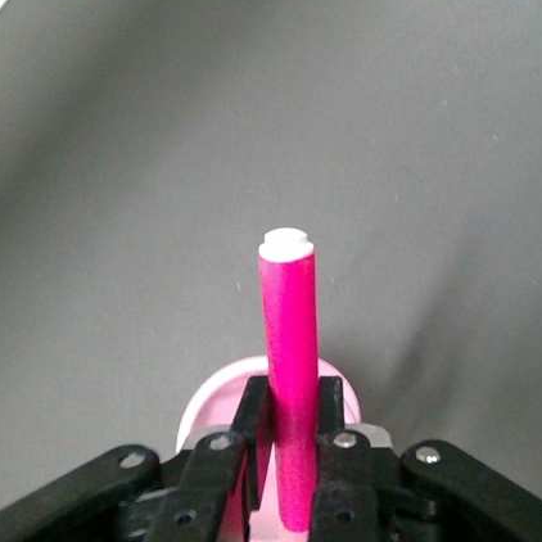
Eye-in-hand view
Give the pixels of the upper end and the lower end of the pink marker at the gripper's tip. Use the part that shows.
(286, 227) and (299, 531)
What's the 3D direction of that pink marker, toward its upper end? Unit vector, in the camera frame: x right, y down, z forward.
x=-0.05, y=-0.90, z=-0.43
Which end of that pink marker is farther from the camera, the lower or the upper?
lower
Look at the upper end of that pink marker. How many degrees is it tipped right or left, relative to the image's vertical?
2 deg left
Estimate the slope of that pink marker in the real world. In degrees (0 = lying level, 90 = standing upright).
33 deg
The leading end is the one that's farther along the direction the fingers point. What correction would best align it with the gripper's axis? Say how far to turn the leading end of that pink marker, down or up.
turn it 73 deg up
